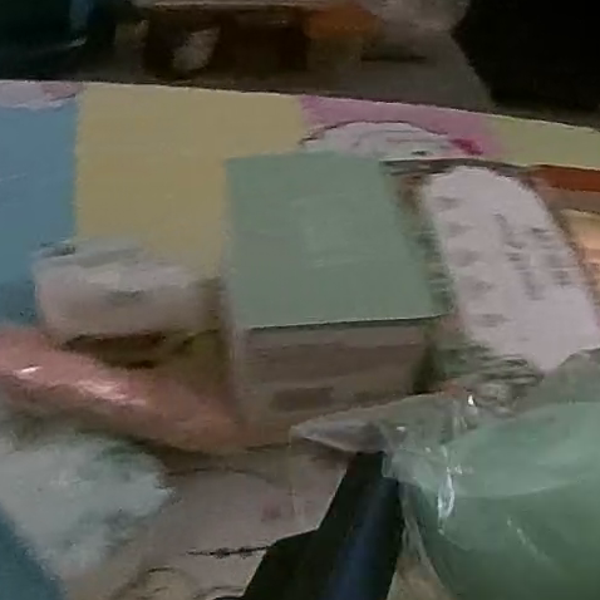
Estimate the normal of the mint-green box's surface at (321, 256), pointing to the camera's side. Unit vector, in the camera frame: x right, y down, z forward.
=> x=0.09, y=-0.68, z=-0.72
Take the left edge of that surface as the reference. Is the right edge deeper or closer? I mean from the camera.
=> deeper
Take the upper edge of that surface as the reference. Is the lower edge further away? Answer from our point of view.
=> no
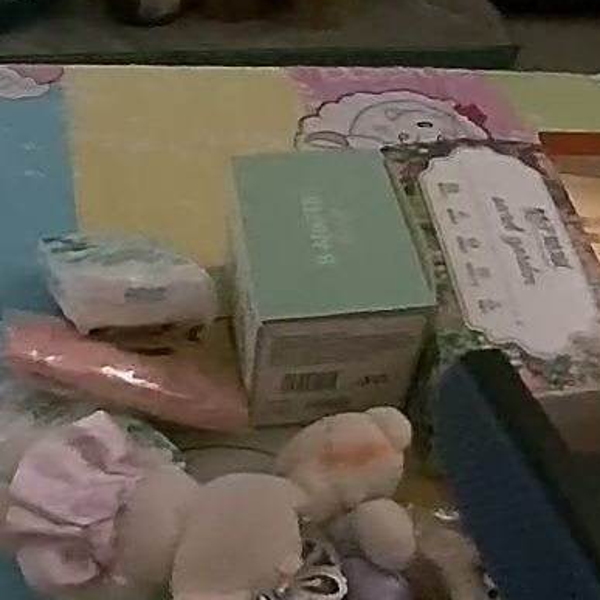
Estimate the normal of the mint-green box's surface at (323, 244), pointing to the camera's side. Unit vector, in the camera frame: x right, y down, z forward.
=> x=0.08, y=-0.65, z=-0.75
